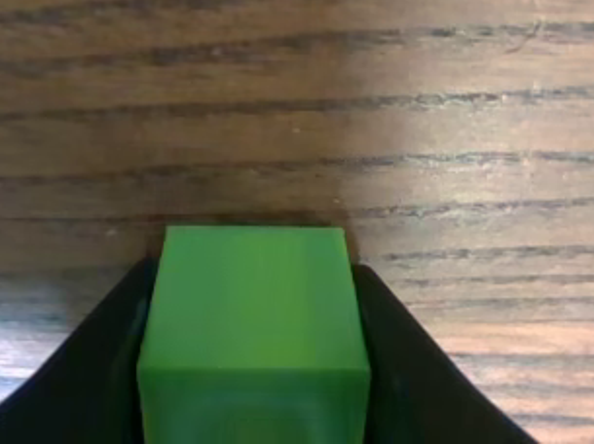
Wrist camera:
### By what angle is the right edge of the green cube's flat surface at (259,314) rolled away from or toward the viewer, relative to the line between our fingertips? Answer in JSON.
{"direction": "away", "degrees": 4}

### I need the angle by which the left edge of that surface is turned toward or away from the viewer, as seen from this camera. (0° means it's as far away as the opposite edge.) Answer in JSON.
{"direction": "toward", "degrees": 2}

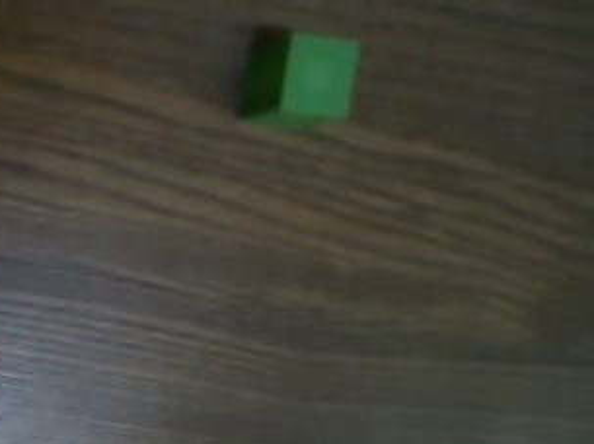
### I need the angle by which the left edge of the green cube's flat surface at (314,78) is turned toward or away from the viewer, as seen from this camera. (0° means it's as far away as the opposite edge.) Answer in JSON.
{"direction": "toward", "degrees": 37}

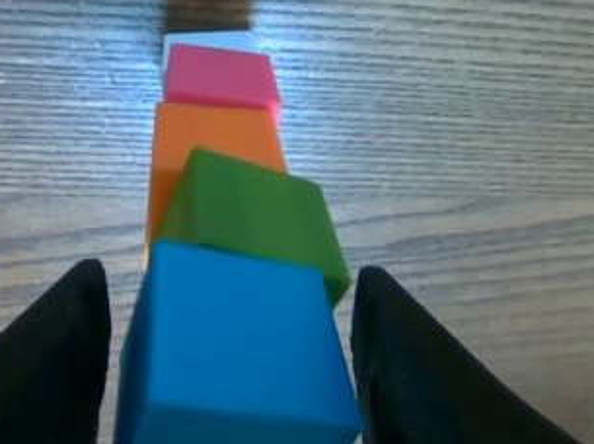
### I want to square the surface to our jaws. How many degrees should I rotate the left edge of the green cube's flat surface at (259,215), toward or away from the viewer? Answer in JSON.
{"turn": "away", "degrees": 19}

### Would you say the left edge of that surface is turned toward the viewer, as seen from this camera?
Yep

